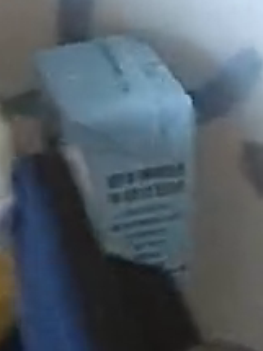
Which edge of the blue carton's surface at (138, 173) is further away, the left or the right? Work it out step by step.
Normal (right, down, forward): (0.31, 0.45, -0.84)
Result: Right.
